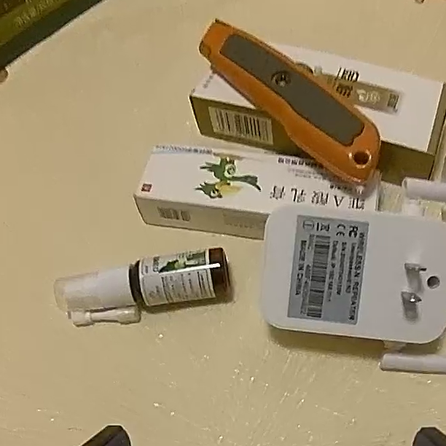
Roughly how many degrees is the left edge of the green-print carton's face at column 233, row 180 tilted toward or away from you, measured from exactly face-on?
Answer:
away by 7°
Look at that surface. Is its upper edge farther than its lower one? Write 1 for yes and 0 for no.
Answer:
1
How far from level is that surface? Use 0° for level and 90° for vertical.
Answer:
1°
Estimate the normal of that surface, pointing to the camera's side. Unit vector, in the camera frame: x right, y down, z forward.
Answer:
(-0.11, -0.53, -0.84)
